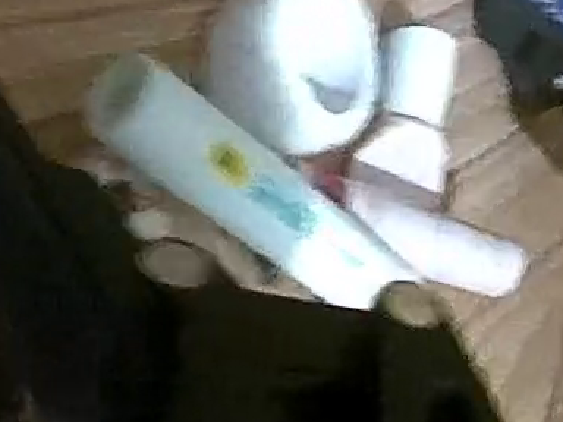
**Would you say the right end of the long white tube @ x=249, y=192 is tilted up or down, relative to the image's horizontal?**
down

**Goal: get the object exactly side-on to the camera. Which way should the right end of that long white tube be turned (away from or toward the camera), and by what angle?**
turn it 45 degrees toward the camera

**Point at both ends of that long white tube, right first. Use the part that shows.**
x=397, y=303 and x=95, y=80

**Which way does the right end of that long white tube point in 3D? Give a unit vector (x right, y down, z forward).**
(0.58, 0.42, 0.70)

